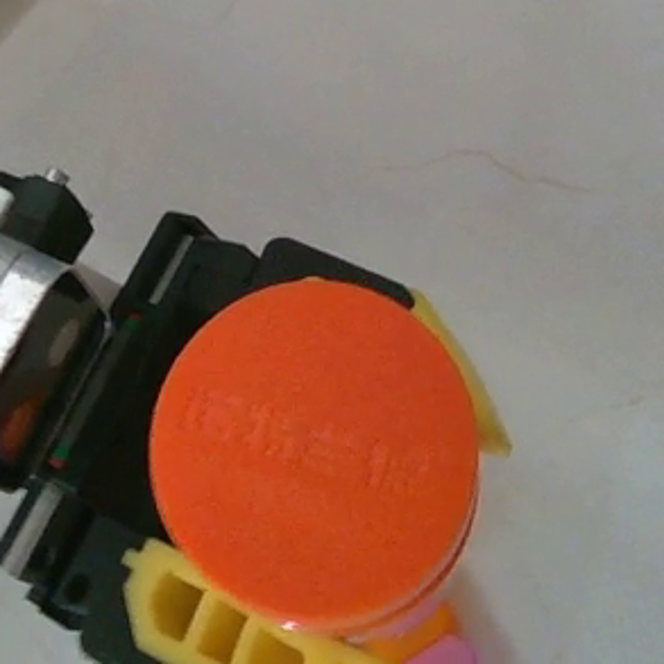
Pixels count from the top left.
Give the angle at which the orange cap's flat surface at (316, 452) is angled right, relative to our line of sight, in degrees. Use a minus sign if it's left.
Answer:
-6
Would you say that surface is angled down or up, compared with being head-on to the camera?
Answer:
up
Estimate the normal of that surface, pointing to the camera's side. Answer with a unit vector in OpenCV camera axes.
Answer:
(-0.09, -0.35, -0.93)
